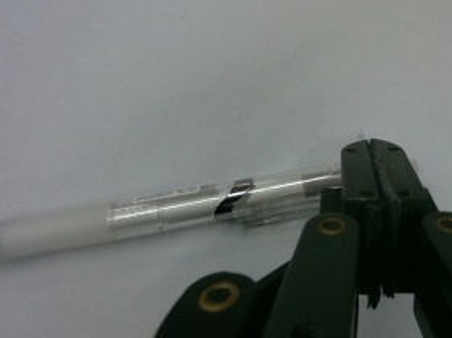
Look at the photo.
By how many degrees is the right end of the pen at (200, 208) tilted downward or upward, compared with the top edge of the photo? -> 9° up
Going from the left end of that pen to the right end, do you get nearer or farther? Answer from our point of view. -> Nearer
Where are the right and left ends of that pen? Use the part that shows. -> (343, 186) and (0, 239)
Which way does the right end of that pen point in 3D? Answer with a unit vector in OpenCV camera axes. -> [0.96, -0.14, -0.24]
